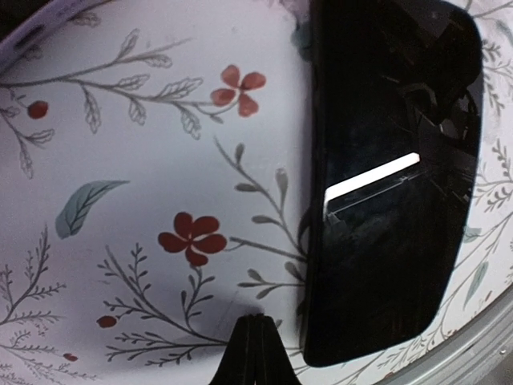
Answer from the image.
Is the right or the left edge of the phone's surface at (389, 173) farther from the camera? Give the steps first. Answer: Normal (right, down, forward): [0.16, 0.29, -0.94]
Result: right
